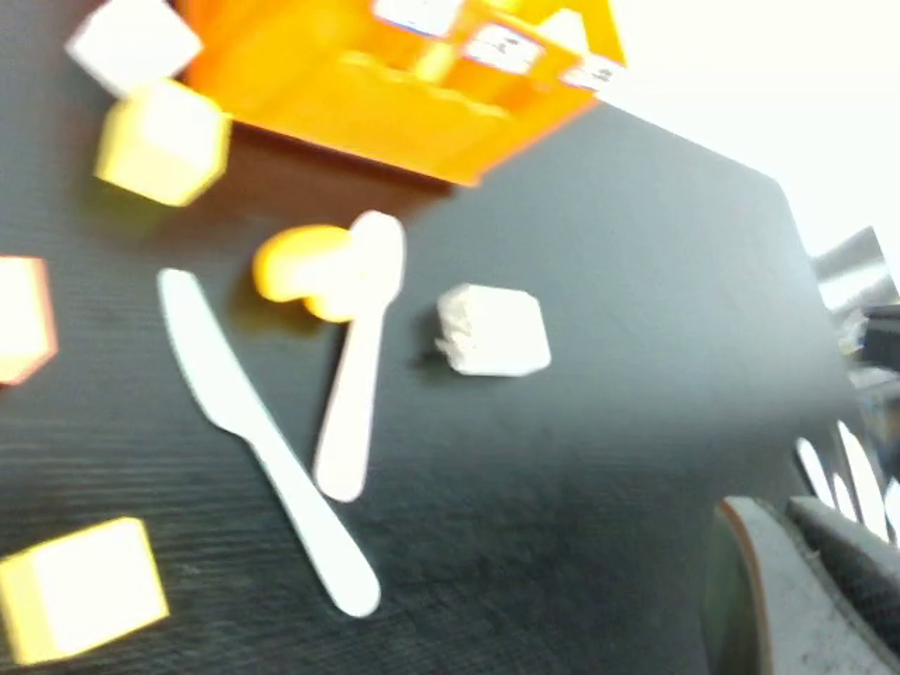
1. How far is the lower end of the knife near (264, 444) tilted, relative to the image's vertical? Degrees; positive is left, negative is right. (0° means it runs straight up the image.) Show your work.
Ends: lower (372, 612); upper (152, 275)
Result: -33
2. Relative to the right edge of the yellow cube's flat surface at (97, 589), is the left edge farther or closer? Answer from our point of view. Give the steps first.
Normal (right, down, forward): [0.70, -0.31, -0.64]
Result: Closer
